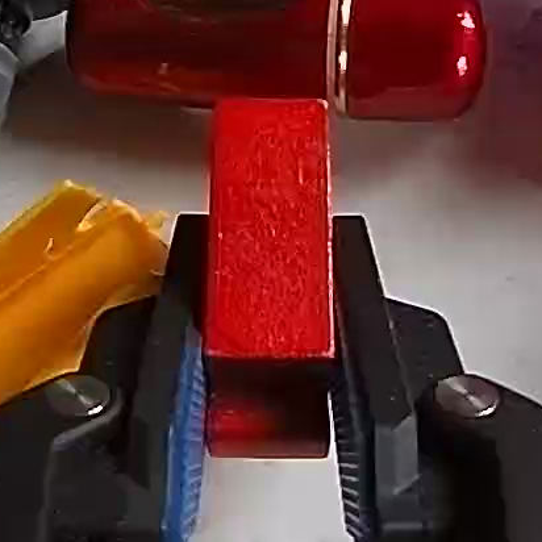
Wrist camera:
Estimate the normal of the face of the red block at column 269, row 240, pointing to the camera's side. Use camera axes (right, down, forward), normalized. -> [-0.02, -0.31, -0.95]
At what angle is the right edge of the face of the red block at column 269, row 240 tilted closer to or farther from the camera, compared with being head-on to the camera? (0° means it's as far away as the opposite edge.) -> Closer to the camera by 1 degree.
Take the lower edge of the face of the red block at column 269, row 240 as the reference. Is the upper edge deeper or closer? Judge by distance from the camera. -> Deeper.
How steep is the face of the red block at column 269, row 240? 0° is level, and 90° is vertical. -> 8 degrees.
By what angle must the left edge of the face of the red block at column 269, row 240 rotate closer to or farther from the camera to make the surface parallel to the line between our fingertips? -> Turn it closer to the camera by 1 degree.
